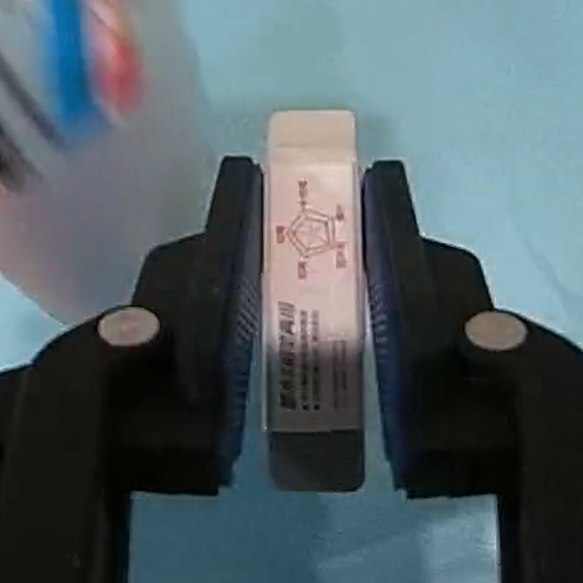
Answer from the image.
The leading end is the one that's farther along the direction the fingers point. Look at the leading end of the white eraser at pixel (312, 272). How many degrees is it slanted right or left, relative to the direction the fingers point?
2° left
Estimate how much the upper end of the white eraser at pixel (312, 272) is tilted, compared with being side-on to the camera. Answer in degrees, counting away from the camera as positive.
26
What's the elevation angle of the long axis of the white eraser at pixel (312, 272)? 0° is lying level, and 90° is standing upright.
7°
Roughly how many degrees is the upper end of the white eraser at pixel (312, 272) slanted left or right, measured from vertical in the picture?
2° left
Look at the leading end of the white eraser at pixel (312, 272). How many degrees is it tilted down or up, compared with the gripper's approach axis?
29° up
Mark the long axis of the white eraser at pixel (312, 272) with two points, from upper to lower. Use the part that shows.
(306, 111) and (319, 432)
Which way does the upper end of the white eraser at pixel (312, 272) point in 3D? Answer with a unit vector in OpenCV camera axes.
[-0.02, -0.92, 0.39]
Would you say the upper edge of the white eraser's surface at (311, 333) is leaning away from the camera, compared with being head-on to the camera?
yes
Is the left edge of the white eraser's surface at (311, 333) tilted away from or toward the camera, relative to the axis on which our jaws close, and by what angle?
0°
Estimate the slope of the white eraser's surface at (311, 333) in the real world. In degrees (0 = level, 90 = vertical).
8°
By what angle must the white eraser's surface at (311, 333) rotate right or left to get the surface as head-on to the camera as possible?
0°
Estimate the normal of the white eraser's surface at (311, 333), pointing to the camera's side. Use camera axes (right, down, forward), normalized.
[-0.03, -0.42, -0.91]
